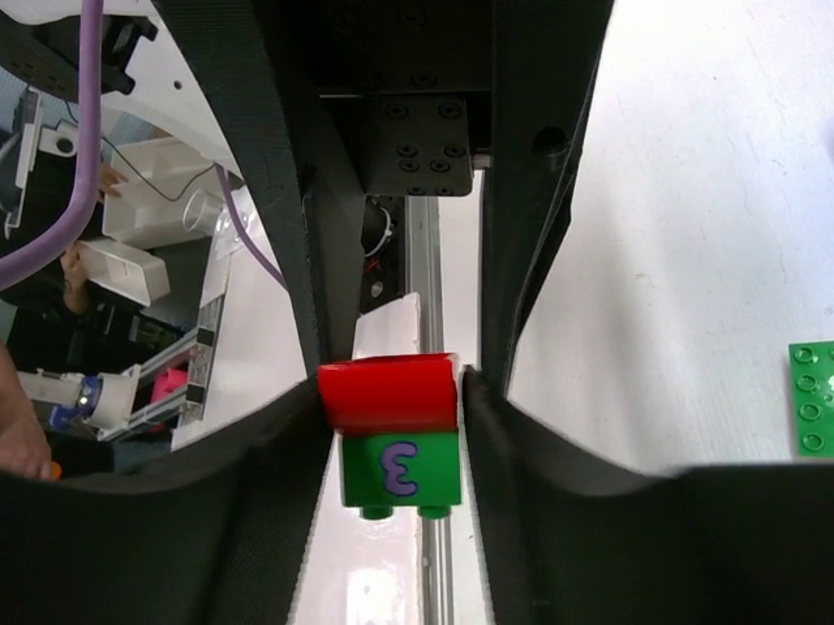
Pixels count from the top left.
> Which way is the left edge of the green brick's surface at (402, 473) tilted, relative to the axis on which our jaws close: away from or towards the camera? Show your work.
Normal (right, down, forward): [-0.17, 0.16, -0.97]
Line between the fingertips: [1.00, 0.01, 0.00]
Result: away from the camera
